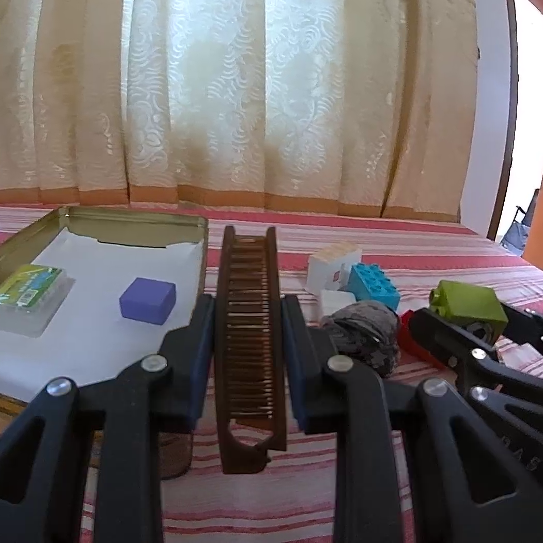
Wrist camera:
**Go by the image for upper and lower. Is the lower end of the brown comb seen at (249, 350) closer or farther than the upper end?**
closer

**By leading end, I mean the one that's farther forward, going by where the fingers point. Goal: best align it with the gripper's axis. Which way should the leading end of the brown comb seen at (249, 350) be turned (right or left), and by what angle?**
turn it 3° right

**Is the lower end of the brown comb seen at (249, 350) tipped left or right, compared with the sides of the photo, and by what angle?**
3° right

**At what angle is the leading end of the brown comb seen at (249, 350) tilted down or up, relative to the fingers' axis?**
32° up

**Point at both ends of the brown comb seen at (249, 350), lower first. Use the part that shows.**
(256, 473) and (243, 225)

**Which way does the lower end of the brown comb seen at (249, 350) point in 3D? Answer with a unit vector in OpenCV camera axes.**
x=0.09, y=0.82, z=-0.56

